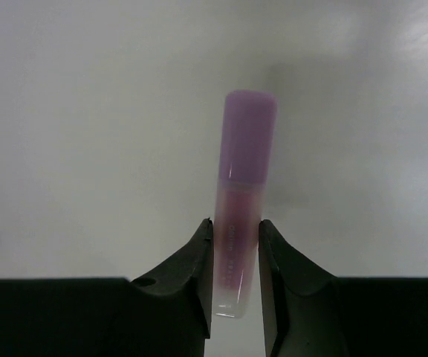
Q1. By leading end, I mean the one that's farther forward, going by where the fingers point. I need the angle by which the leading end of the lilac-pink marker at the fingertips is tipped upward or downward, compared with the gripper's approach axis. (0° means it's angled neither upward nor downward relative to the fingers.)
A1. 57° up

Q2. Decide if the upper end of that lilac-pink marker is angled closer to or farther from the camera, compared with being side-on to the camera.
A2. closer

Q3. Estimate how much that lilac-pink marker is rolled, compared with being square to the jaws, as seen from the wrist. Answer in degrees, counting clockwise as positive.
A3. 5

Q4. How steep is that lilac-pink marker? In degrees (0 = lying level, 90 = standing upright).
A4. 13°

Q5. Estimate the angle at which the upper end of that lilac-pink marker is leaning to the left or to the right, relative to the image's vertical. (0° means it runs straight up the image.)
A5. 4° right

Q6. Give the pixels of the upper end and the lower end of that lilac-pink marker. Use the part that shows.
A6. [248, 90] and [231, 316]

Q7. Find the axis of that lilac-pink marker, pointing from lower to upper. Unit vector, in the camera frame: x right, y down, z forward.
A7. (0.05, -0.96, -0.27)

